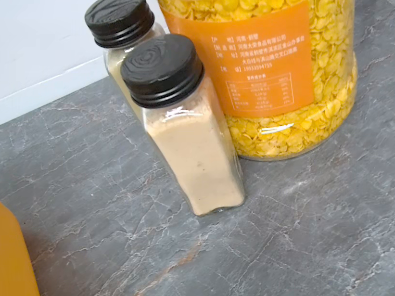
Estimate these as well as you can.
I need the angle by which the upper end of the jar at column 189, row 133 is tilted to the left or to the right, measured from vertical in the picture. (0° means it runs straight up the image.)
22° left

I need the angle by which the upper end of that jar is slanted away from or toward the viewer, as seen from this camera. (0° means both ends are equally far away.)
35° toward

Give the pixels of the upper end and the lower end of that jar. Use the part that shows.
column 151, row 38 and column 221, row 212

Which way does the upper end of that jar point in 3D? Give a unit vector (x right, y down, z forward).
[-0.31, -0.76, -0.57]

